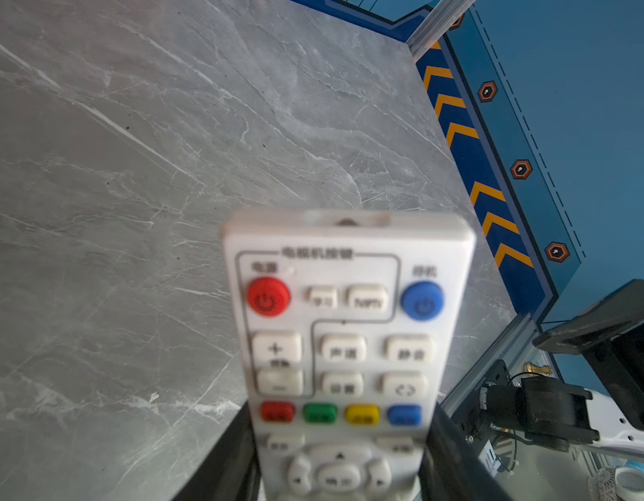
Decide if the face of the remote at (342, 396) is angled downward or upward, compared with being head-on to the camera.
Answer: Downward
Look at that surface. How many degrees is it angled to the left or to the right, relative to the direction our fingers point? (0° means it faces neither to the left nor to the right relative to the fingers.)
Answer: 1° to the left
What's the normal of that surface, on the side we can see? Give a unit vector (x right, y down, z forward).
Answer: (-0.06, 0.43, -0.90)
